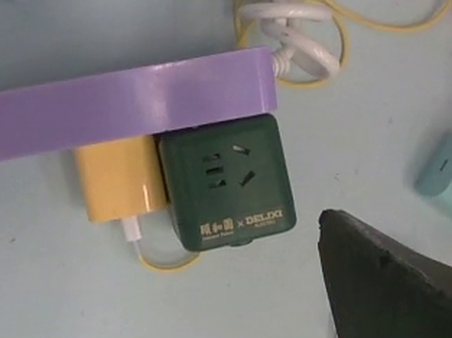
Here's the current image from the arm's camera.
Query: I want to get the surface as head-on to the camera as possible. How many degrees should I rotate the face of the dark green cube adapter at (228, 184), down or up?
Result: Turn it 3 deg up
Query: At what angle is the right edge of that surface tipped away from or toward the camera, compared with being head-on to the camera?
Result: 13 deg away
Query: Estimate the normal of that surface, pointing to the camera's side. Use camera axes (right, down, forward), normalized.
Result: x=0.22, y=0.02, z=-0.98
